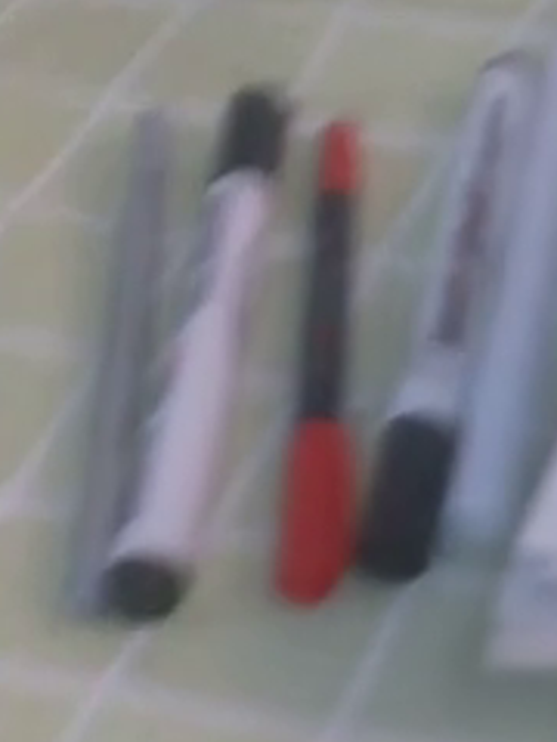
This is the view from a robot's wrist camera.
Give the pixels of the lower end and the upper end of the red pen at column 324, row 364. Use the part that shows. column 312, row 604 and column 336, row 120
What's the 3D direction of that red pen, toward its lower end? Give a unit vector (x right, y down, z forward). (-0.06, 0.70, -0.72)
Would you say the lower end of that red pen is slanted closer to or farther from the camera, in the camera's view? Closer
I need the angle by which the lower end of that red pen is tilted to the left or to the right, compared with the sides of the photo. Left by 3°
